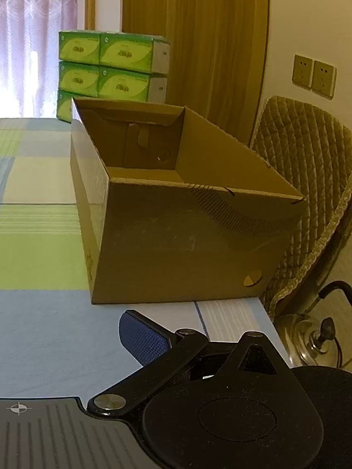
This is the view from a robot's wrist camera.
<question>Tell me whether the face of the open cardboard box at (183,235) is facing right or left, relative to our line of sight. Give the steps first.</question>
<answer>Normal (right, down, forward): (0.32, 0.58, -0.75)
Result: Right.</answer>
